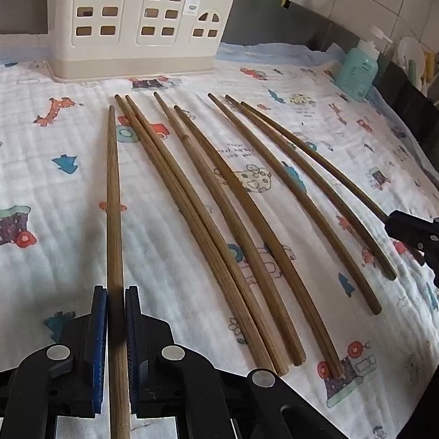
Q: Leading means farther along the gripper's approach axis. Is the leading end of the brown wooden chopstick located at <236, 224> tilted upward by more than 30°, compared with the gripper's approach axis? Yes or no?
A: yes
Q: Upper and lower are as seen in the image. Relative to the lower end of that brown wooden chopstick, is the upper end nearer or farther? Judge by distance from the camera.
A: farther
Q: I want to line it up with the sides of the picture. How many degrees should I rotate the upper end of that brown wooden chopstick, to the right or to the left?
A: turn it 29° to the right
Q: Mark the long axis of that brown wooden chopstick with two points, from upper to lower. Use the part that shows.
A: <153, 93> and <300, 364>
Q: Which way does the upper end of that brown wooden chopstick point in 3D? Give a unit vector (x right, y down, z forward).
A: [-0.43, -0.80, 0.42]
